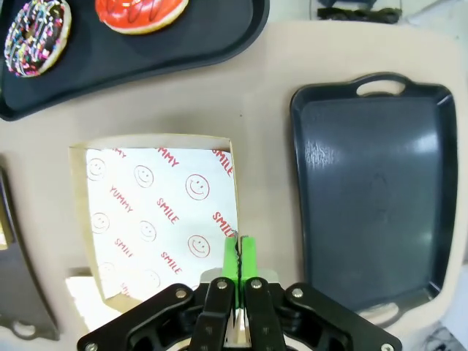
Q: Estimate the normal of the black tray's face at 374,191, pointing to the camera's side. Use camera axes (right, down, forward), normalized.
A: x=0.01, y=0.16, z=-0.99
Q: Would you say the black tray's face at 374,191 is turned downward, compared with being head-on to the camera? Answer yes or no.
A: yes
